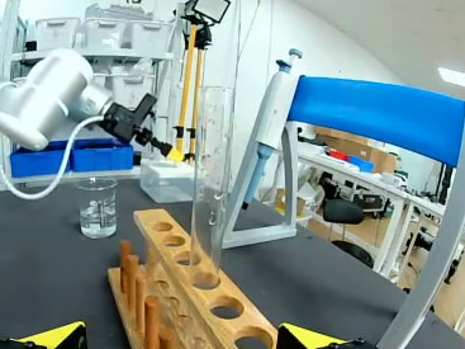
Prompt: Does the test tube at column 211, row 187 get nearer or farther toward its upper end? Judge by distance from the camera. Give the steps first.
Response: Ends: upper column 217, row 87; lower column 203, row 288
Axis, lower to upper (right, down, forward): (0.09, -0.97, -0.23)
Result: Nearer.

